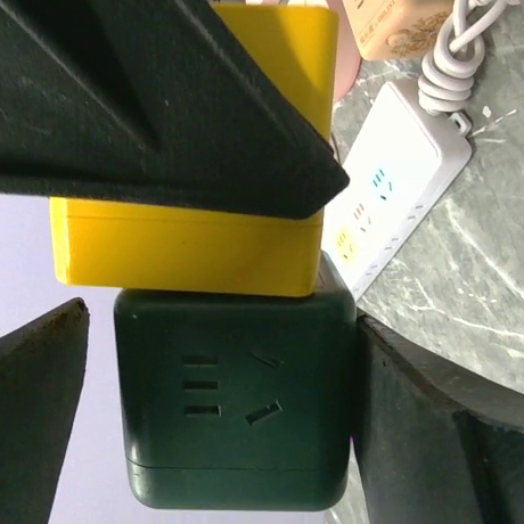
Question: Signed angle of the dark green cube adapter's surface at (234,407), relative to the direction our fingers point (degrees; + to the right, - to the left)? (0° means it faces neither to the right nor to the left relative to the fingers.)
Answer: -2

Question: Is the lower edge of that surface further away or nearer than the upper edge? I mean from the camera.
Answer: Further away

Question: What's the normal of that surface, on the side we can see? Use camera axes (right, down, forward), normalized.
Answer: (0.02, 0.25, -0.97)

